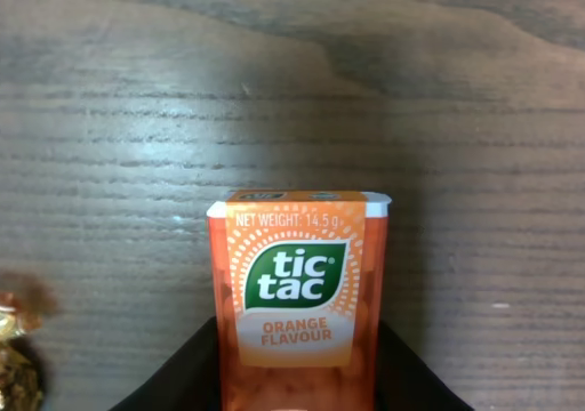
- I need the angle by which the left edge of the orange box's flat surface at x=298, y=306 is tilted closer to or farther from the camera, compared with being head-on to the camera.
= 1° closer
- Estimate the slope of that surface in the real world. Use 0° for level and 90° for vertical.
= 4°
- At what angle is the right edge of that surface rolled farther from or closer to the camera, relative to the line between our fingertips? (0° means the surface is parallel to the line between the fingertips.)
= 3° farther
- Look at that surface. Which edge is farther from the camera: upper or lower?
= lower
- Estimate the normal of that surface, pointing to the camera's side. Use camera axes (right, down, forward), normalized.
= x=0.00, y=0.14, z=-0.99
